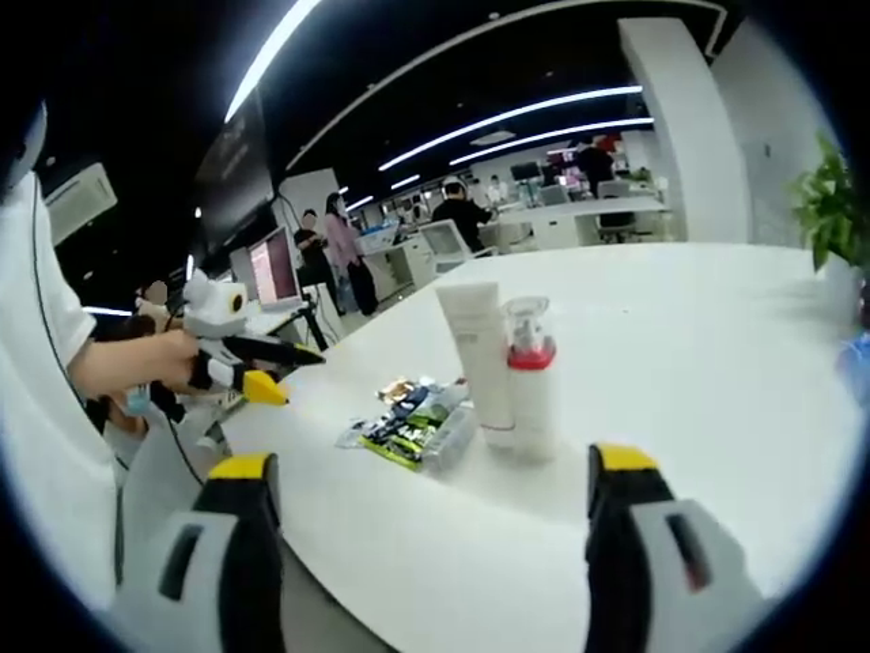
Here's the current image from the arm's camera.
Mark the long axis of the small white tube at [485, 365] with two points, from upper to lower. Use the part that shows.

[467, 281] and [500, 449]

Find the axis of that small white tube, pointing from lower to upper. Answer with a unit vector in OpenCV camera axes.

x=-0.24, y=-0.91, z=-0.34

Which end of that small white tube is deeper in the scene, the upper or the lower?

The lower end.

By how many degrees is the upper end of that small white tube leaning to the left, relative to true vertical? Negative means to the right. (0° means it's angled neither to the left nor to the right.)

-2

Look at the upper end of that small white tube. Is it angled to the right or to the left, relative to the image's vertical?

To the left.

